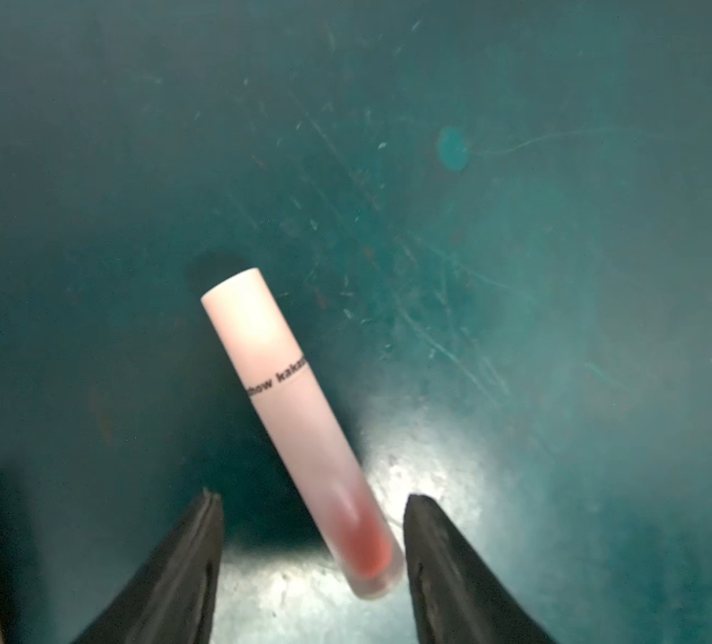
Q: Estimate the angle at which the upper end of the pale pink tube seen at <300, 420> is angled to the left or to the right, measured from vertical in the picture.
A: 27 degrees to the left
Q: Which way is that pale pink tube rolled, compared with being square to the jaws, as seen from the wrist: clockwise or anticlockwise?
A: anticlockwise
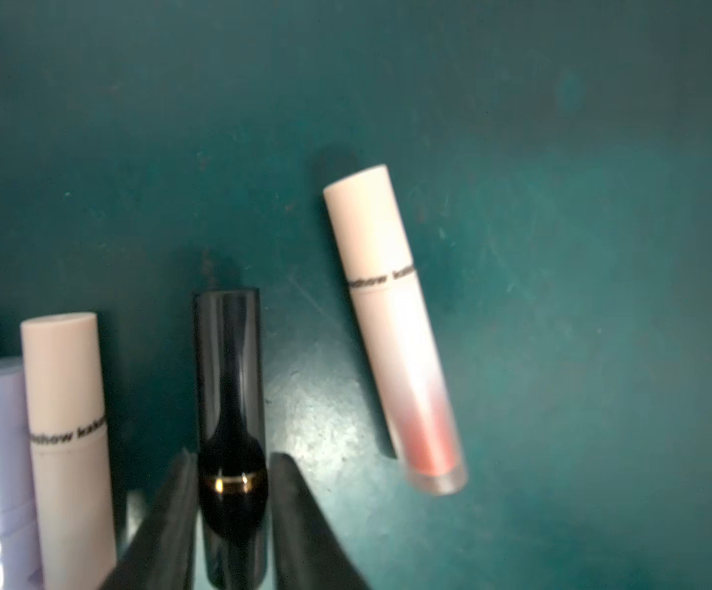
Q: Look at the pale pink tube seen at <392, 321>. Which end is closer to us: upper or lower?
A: the upper end
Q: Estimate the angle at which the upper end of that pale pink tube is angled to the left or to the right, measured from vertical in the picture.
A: 15 degrees to the left
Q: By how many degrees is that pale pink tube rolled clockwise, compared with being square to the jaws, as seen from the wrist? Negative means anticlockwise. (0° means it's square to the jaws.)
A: -19
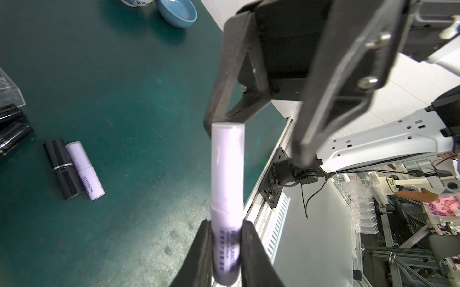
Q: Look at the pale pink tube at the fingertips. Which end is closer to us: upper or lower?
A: the upper end
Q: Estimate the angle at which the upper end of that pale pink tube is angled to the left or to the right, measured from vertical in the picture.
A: 0 degrees
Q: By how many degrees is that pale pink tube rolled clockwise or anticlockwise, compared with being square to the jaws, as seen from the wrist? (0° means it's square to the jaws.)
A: 1 degree clockwise
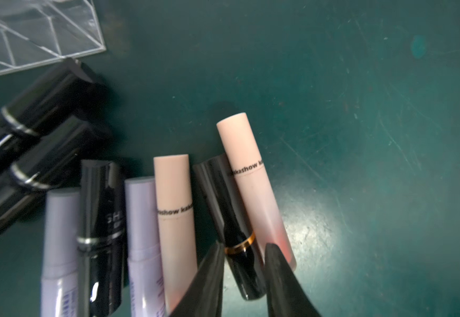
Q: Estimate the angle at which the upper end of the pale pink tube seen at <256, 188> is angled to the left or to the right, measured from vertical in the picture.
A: 20 degrees to the left
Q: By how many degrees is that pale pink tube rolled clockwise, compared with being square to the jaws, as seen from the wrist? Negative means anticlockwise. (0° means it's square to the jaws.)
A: -24
